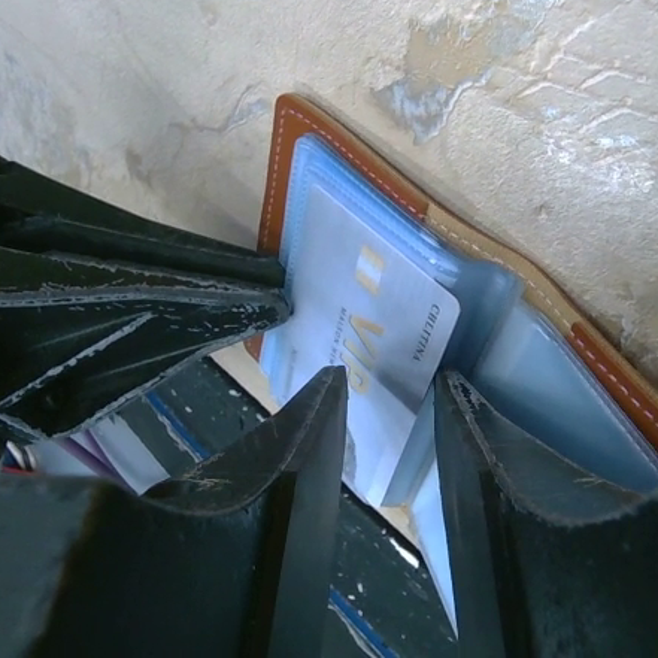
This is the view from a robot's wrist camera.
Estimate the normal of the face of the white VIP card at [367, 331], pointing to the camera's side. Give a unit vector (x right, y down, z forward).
(-0.79, 0.30, -0.54)
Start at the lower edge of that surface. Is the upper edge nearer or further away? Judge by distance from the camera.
Nearer
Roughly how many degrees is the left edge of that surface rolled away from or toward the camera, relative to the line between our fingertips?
46° away
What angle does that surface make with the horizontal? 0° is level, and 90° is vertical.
4°
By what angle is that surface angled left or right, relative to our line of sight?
52° left
